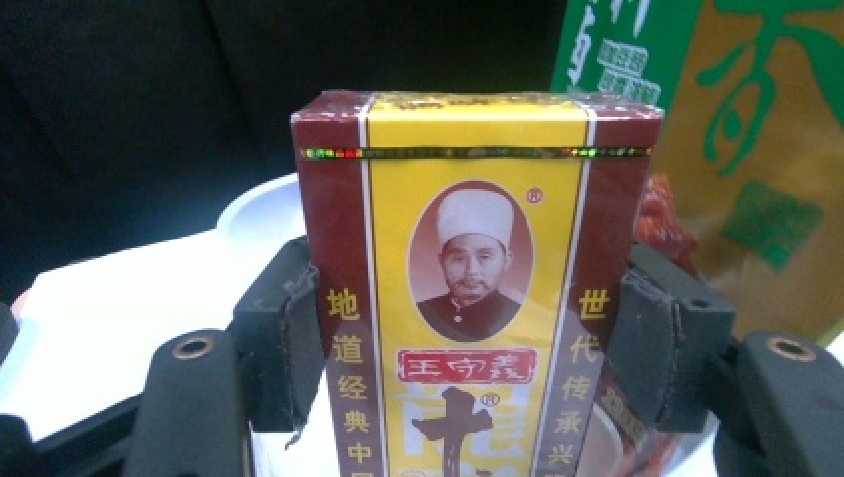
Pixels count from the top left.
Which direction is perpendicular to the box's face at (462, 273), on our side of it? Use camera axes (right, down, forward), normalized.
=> x=0.00, y=0.39, z=-0.92
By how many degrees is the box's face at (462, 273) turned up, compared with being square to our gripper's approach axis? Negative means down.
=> -6
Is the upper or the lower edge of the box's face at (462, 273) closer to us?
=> Upper
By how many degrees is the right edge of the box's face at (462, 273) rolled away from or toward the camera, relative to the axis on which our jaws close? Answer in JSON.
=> {"direction": "none", "degrees": 0}
